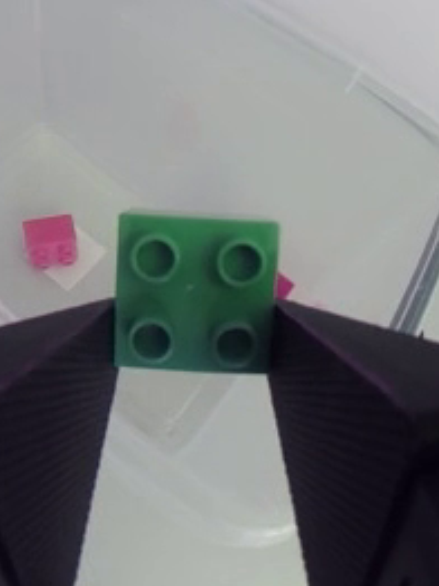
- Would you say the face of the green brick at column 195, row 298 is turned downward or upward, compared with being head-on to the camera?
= down
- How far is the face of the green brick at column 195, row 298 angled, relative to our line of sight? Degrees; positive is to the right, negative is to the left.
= 0
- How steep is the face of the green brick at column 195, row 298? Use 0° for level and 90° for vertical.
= 32°
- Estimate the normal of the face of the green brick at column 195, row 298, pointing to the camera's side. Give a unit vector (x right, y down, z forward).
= x=0.04, y=0.18, z=-0.98
